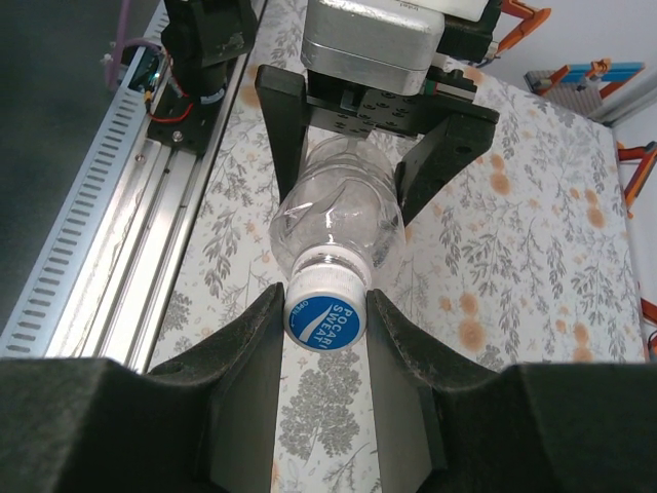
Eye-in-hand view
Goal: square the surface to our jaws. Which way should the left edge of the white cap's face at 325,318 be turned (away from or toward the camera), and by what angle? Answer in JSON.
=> {"turn": "toward", "degrees": 2}
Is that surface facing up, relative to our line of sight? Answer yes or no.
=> no
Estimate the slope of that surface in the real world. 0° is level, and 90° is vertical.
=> 52 deg
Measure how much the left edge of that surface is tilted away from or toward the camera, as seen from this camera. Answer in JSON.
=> {"direction": "away", "degrees": 4}
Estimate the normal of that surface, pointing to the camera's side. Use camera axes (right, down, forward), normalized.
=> x=-0.05, y=0.47, z=-0.88
